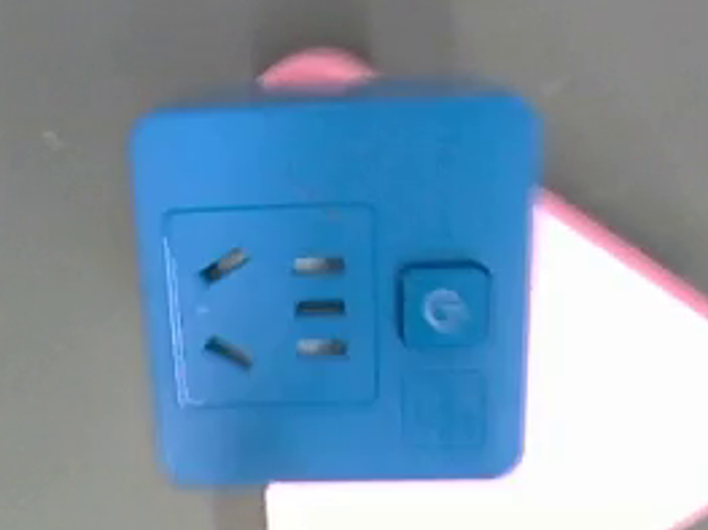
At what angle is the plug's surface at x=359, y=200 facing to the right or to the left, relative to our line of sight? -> 0°.
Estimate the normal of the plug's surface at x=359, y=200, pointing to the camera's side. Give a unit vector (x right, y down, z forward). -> x=0.00, y=0.20, z=-0.98
